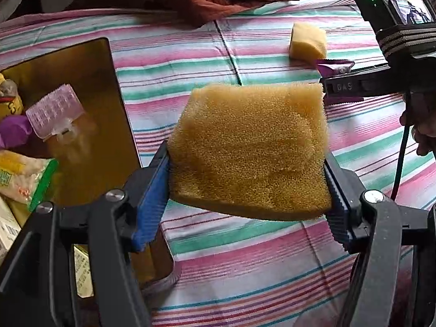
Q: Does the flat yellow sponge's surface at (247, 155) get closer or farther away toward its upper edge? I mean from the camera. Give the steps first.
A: Normal (right, down, forward): (-0.23, -0.32, -0.92)
Result: Farther away
